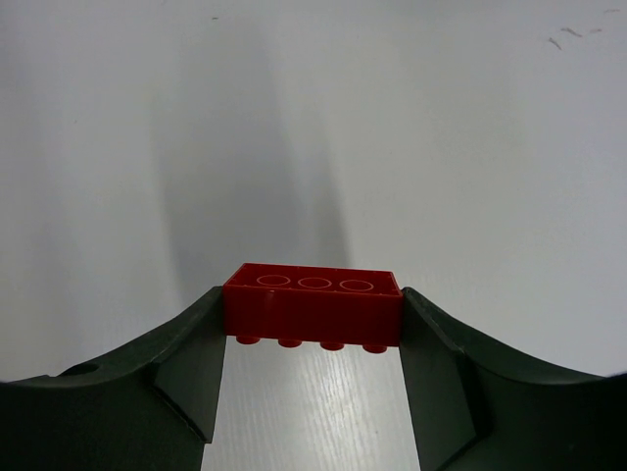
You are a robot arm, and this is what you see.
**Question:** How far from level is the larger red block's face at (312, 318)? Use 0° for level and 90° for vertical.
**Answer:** 19 degrees

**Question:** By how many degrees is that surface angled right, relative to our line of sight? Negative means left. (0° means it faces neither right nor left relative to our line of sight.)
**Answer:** -5

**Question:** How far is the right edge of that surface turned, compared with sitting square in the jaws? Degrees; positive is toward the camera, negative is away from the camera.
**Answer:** 4

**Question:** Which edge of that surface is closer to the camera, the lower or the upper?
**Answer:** the upper edge

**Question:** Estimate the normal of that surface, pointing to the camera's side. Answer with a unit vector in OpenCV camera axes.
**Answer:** (-0.07, 0.22, -0.97)

